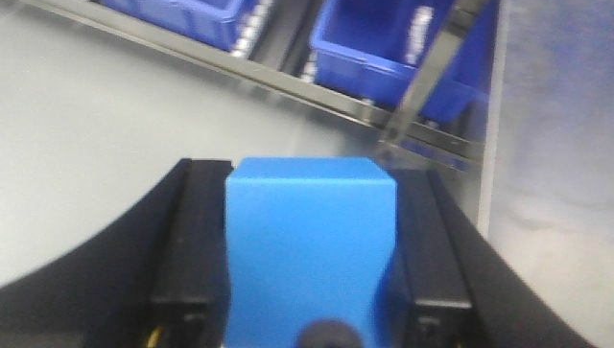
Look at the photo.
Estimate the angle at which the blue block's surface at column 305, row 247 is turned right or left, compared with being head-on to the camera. Right by 3°
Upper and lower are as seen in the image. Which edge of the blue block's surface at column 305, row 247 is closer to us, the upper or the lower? Upper
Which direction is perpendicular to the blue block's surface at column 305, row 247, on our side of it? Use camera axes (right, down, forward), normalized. x=0.06, y=0.26, z=-0.96
